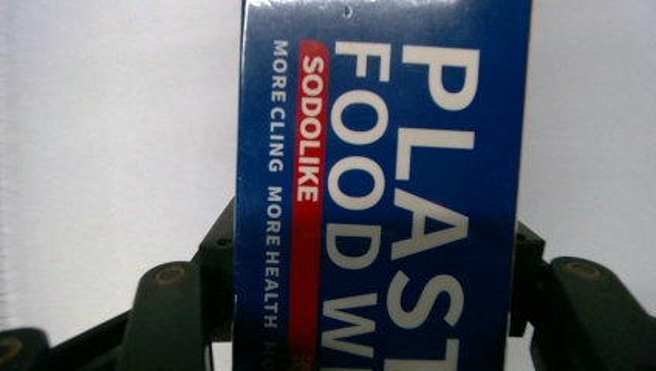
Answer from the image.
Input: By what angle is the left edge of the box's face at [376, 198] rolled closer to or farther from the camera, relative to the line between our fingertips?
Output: 1° farther from the camera
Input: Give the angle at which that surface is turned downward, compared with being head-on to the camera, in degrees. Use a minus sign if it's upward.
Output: 7
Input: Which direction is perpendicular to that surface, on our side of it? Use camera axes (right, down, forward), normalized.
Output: (0.00, 0.07, -1.00)
